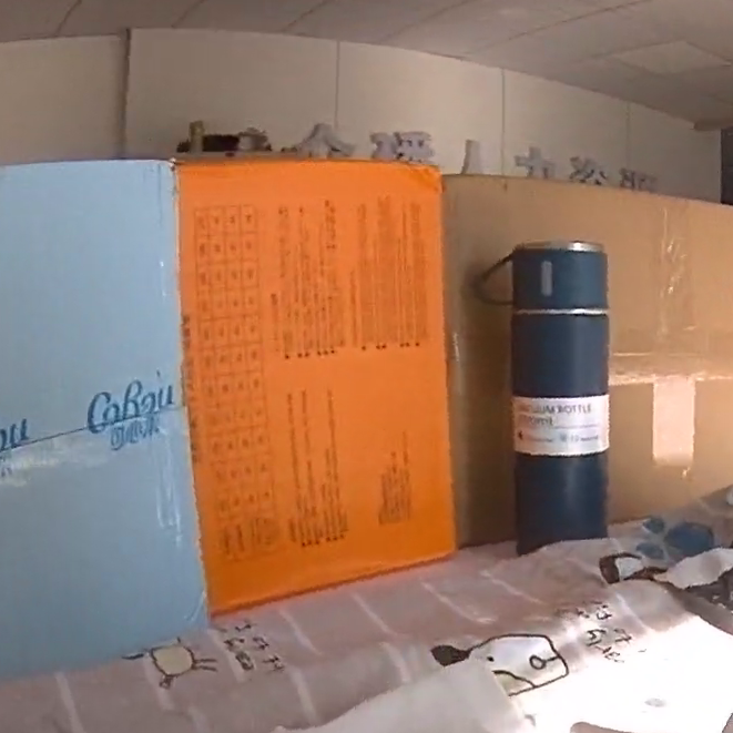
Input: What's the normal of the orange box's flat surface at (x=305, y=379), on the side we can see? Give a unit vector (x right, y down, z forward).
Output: [0.39, -0.01, -0.92]
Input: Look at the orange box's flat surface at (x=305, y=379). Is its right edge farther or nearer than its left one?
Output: Farther.
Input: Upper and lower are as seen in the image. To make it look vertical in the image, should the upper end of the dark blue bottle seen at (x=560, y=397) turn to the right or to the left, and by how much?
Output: Turn it left by 1°.
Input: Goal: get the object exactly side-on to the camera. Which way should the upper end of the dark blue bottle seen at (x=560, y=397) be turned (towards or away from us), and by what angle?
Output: Turn it away from us by 6°.
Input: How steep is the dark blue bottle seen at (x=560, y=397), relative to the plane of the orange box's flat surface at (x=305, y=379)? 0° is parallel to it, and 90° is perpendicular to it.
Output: 3°.
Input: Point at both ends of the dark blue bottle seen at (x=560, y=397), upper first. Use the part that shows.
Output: (x=563, y=243) and (x=558, y=552)
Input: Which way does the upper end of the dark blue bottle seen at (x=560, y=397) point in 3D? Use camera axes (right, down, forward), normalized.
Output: [-0.05, -1.00, -0.06]
